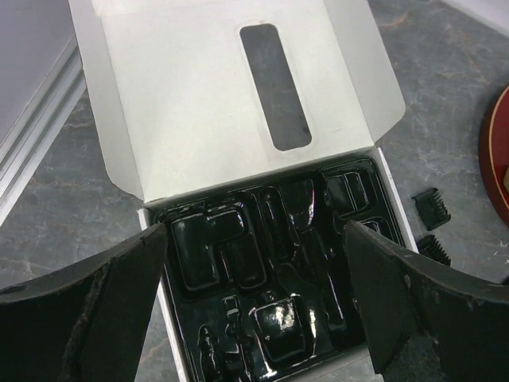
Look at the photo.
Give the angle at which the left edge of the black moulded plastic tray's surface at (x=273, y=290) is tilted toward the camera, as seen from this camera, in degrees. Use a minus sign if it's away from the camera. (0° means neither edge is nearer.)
15
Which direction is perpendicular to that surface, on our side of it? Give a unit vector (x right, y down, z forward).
(0.20, -0.18, -0.96)
